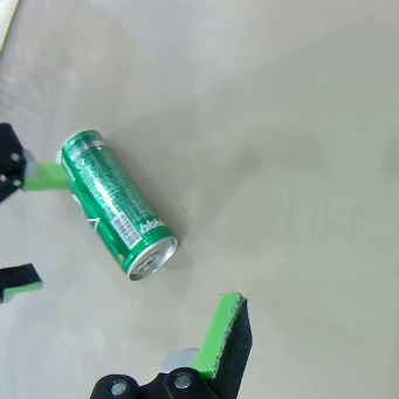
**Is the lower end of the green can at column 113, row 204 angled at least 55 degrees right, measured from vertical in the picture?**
no

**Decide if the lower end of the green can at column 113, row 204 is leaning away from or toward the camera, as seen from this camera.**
toward

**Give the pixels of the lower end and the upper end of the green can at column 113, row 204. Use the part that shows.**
column 157, row 269 and column 73, row 135

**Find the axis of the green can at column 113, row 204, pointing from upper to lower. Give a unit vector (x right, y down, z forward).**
x=0.58, y=0.73, z=-0.35

